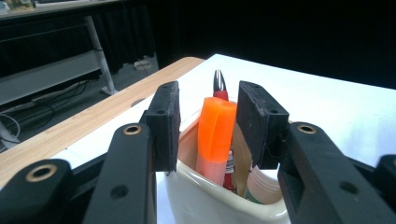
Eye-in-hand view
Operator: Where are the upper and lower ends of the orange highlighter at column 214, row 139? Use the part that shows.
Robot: column 219, row 97 and column 208, row 183
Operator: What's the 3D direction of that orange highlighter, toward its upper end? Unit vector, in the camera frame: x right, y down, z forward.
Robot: (0.10, -0.95, -0.30)
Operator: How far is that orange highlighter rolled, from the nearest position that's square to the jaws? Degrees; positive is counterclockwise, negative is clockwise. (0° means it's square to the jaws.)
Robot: -6
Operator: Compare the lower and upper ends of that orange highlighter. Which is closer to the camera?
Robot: upper
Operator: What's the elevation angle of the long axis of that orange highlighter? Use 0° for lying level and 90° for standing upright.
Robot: 71°
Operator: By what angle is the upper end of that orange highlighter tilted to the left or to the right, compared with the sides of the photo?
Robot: 8° right
